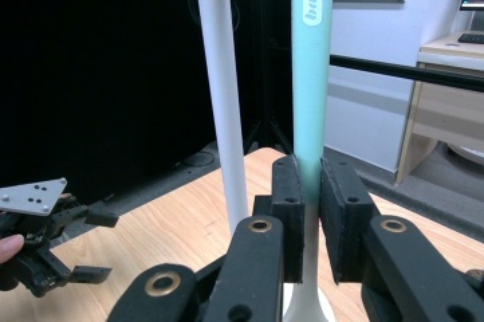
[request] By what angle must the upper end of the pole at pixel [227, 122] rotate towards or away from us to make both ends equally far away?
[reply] Turn it away from us by 28 deg.
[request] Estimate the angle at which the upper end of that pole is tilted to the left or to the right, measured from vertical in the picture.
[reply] To the left by 6 deg.
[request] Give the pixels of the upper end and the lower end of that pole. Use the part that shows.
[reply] [214, 0] and [239, 233]
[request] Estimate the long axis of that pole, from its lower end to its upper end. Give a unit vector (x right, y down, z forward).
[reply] x=-0.07, y=-0.84, z=-0.53
